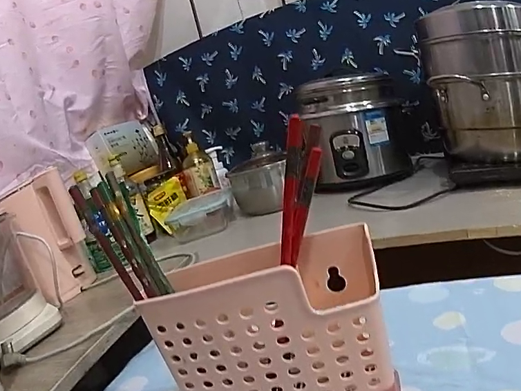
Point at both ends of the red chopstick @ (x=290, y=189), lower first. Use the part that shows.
(x=284, y=265) and (x=297, y=114)
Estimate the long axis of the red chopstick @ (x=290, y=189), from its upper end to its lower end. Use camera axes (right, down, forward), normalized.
[-0.04, 0.96, 0.29]
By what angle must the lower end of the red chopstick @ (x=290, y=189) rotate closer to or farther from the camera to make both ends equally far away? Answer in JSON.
{"turn": "closer", "degrees": 16}
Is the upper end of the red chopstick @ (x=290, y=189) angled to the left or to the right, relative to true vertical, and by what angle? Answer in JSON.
{"direction": "right", "degrees": 20}
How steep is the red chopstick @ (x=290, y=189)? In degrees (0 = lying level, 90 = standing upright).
69 degrees
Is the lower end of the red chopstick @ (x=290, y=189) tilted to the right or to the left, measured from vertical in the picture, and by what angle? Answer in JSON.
{"direction": "left", "degrees": 5}
